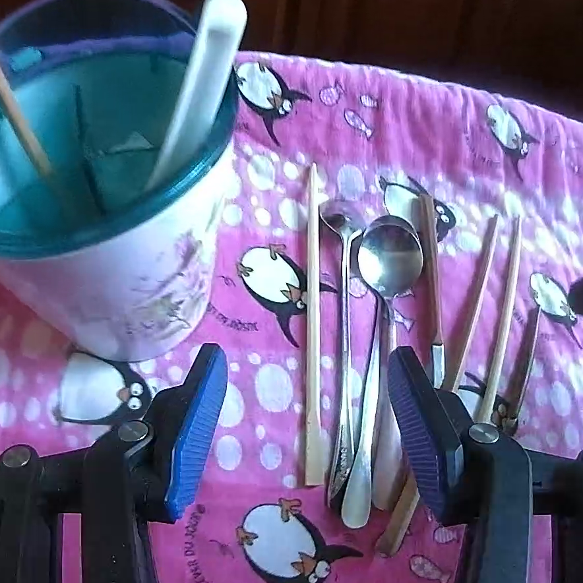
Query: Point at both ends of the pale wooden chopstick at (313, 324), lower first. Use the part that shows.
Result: (312, 485) and (312, 162)
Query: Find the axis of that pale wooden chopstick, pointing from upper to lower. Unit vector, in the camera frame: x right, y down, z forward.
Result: [-0.03, 0.87, -0.50]
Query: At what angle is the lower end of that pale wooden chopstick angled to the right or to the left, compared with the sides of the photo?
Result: 0 degrees
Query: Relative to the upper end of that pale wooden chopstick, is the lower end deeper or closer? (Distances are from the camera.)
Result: closer
